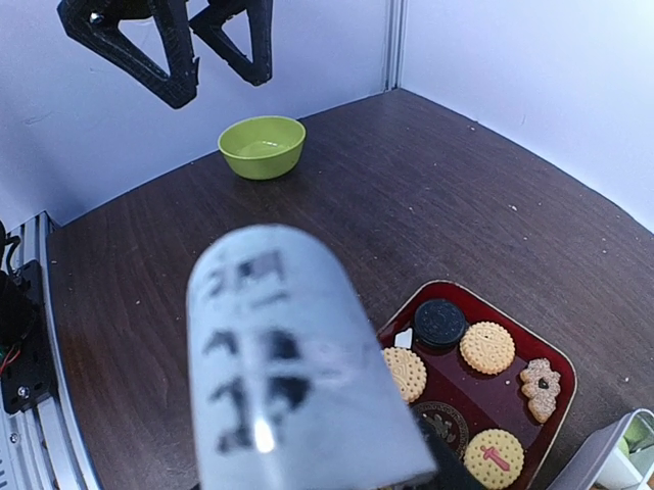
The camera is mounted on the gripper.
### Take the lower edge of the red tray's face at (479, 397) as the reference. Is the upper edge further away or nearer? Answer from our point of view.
Further away

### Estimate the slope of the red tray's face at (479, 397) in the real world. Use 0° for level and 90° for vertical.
1 degree

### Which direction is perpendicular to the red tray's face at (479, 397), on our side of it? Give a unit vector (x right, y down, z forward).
(-0.02, -0.67, -0.74)

